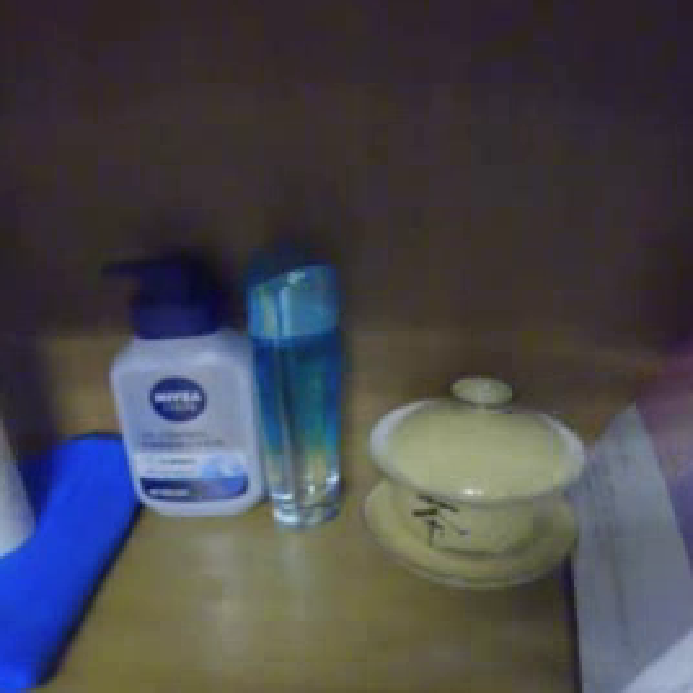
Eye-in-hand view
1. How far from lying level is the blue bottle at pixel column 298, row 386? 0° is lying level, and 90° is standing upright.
88°
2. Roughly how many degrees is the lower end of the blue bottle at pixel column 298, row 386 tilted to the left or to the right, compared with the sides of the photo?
2° right
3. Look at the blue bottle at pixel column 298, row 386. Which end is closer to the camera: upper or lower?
Upper
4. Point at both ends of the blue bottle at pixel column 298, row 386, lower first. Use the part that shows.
column 304, row 526 and column 292, row 248
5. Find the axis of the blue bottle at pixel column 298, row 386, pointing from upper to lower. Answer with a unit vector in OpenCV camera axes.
x=0.00, y=0.91, z=0.42
